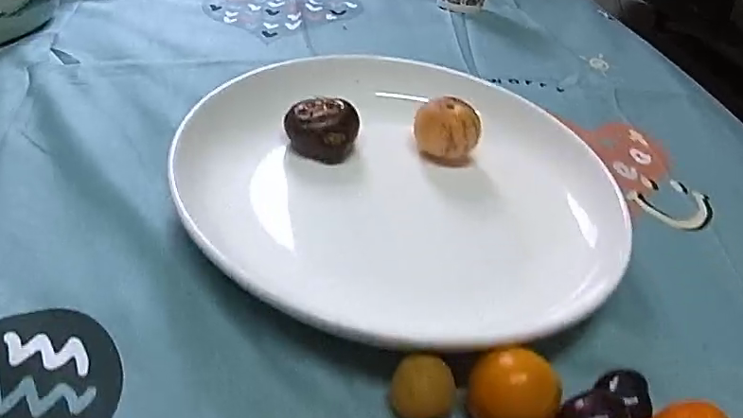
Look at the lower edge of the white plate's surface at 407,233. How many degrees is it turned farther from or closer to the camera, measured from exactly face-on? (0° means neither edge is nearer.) closer by 49 degrees
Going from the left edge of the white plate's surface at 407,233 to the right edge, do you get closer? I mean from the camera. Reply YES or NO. NO
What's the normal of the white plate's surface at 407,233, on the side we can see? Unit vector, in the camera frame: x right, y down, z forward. [0.15, -0.77, -0.62]
